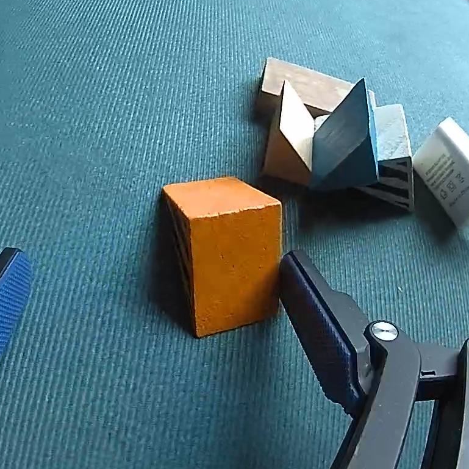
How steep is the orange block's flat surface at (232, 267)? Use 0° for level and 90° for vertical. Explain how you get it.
Normal (right, down, forward): (0.38, 0.32, -0.87)
Up: (0.22, -0.42, -0.88)
Result: 44 degrees.
